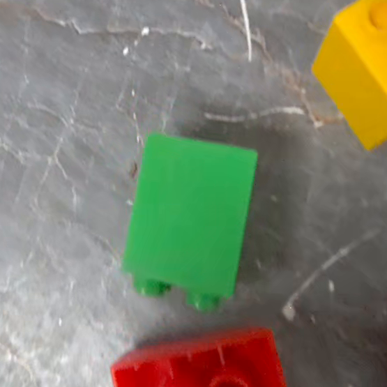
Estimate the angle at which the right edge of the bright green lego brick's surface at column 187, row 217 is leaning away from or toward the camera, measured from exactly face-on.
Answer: Toward by 6°.
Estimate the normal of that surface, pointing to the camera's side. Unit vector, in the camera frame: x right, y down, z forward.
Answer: x=-0.10, y=-0.08, z=-0.99
